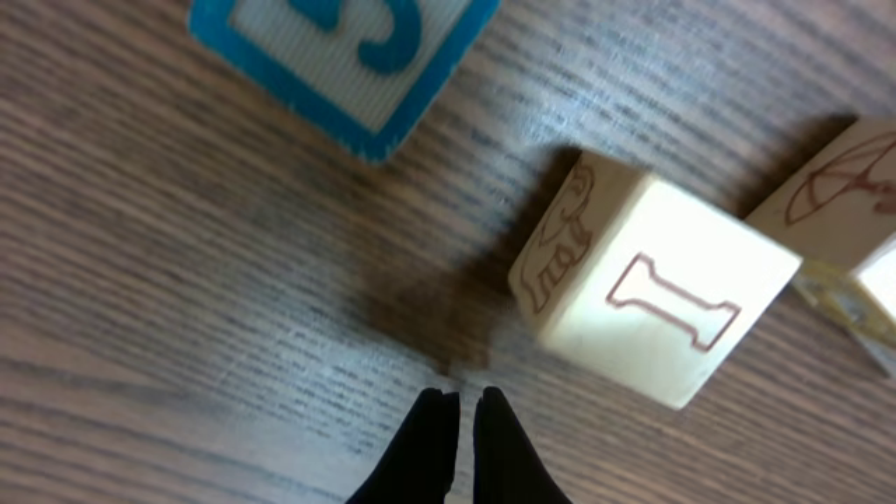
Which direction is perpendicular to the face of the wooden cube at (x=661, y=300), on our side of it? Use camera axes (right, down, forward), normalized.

(0.00, 0.34, -0.94)

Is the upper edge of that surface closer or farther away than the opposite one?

closer

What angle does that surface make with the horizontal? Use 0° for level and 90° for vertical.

2°

